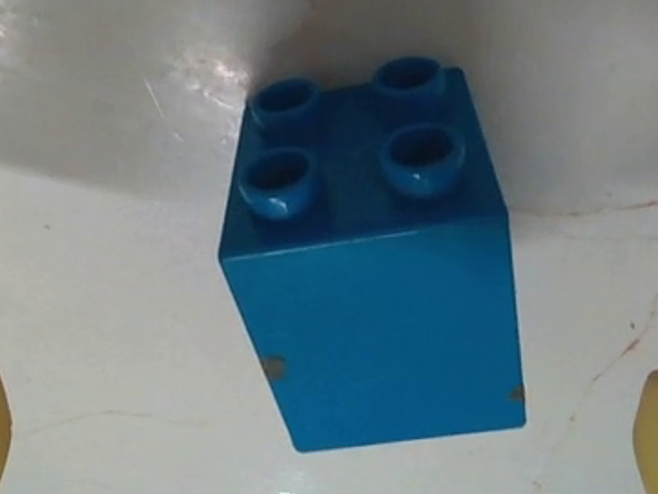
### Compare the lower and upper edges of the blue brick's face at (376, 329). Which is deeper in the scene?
the lower edge

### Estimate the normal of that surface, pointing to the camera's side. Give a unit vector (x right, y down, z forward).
(0.01, 0.69, -0.73)

